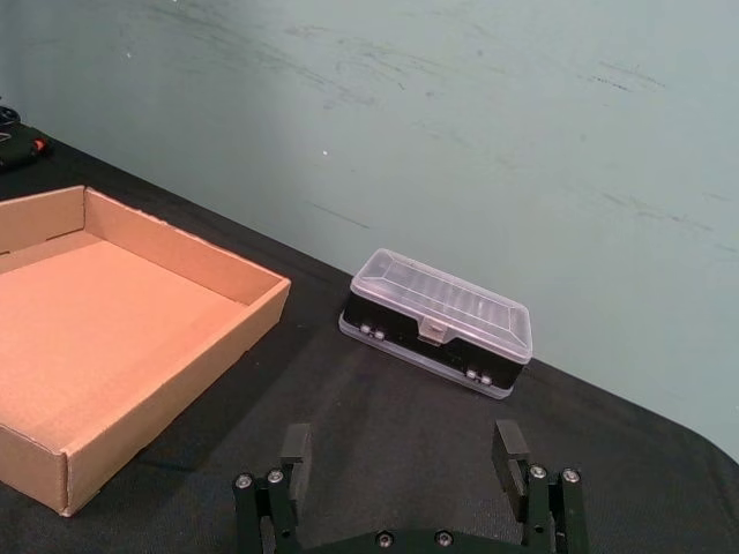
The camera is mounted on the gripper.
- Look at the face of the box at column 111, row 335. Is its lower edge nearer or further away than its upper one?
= nearer
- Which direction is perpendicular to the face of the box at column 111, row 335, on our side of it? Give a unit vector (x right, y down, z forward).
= x=0.31, y=-0.84, z=-0.44
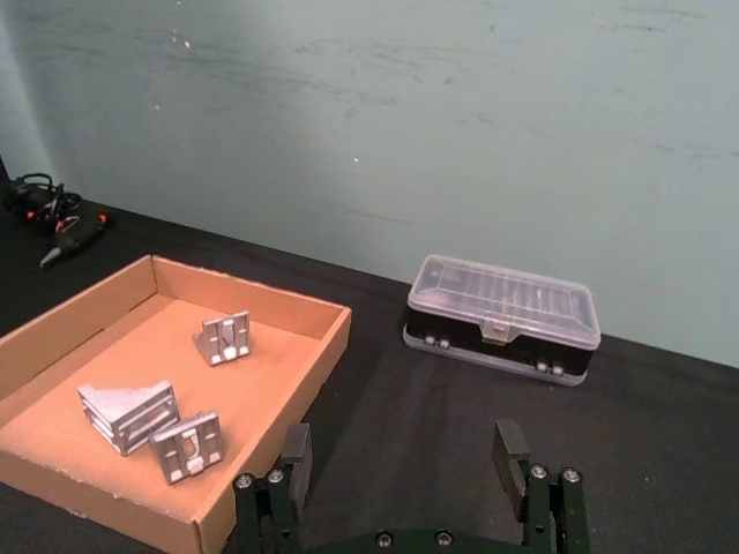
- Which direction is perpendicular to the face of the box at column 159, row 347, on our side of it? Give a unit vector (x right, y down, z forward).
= x=0.10, y=-0.86, z=-0.50
